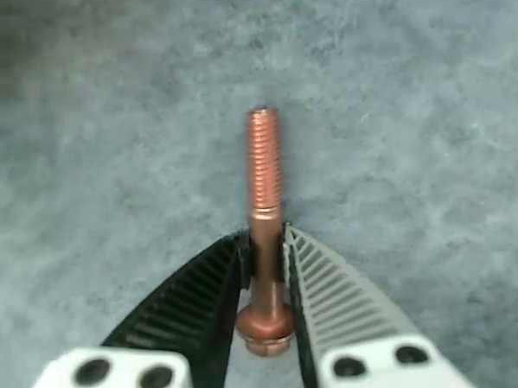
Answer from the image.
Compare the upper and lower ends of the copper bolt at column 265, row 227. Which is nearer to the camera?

upper

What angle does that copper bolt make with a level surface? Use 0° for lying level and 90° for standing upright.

5 deg

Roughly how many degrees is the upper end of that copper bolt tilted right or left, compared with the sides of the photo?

left by 1 deg

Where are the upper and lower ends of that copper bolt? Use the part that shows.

column 263, row 108 and column 268, row 355

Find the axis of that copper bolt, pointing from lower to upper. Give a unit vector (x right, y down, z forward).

(-0.02, -0.95, -0.30)

